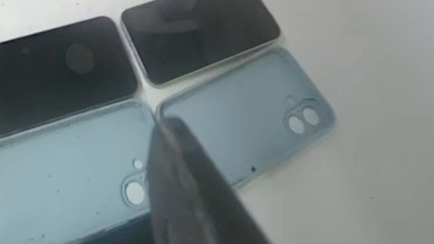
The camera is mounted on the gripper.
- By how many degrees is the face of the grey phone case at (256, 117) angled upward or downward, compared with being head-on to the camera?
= 23 degrees up
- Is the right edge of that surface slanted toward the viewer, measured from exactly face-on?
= no
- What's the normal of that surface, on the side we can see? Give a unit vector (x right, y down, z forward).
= [0.38, -0.33, -0.86]
